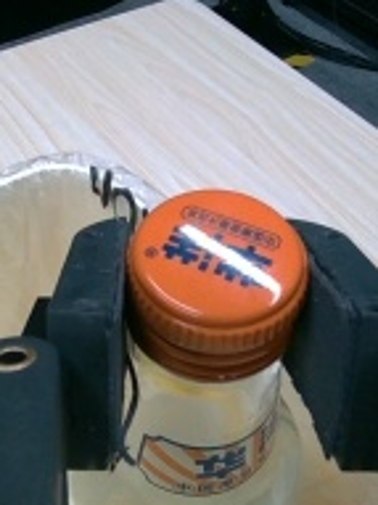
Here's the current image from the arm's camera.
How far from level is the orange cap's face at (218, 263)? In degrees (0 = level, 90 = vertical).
7°
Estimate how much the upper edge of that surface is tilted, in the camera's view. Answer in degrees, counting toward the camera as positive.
-42
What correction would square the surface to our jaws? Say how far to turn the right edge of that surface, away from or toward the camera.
Turn it 1° toward the camera
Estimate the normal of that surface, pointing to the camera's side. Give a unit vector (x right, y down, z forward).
(0.06, -0.68, -0.73)
